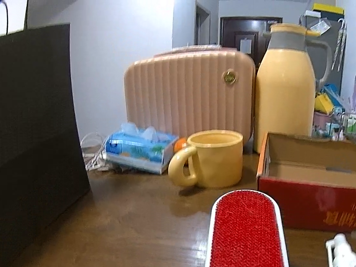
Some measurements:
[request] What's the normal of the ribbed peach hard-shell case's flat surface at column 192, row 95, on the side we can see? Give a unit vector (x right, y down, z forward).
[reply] [-0.32, 0.24, -0.92]
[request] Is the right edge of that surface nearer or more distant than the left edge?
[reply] nearer
